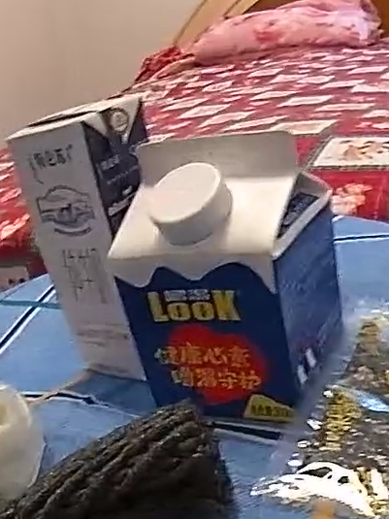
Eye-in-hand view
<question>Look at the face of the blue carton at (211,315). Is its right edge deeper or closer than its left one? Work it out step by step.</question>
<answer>Normal (right, down, forward): [-0.44, 0.43, -0.79]
Result: Closer</answer>
